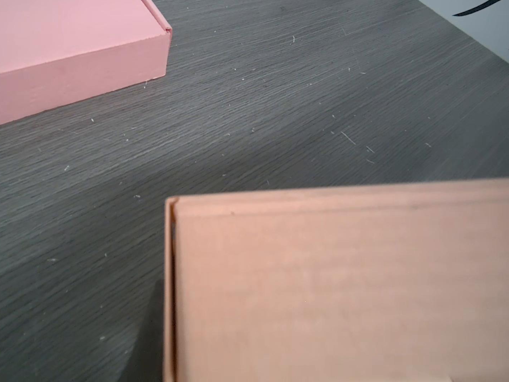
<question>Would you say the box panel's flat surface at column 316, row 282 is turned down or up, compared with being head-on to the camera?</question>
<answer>Up</answer>
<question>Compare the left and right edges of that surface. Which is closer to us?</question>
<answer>Left</answer>
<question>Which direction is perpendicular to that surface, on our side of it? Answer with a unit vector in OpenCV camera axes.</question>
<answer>x=0.28, y=-0.47, z=-0.83</answer>
